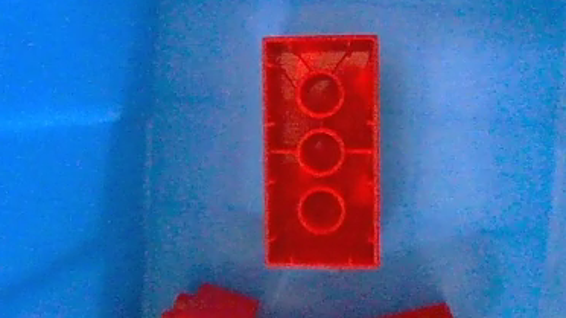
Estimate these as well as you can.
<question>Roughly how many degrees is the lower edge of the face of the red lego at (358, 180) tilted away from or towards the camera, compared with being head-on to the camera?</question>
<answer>5 deg away</answer>
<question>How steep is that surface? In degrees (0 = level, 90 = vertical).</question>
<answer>3 deg</answer>
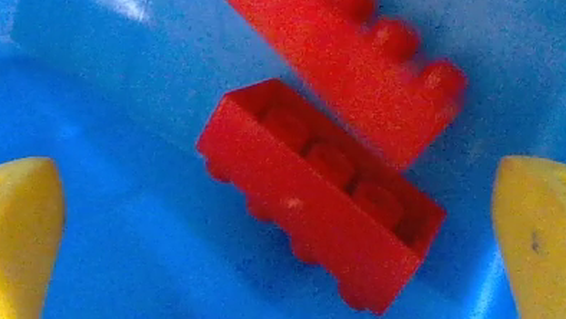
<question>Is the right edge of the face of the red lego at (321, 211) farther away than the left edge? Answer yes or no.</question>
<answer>no</answer>
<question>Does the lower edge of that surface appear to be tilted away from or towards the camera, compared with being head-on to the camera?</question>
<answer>away</answer>
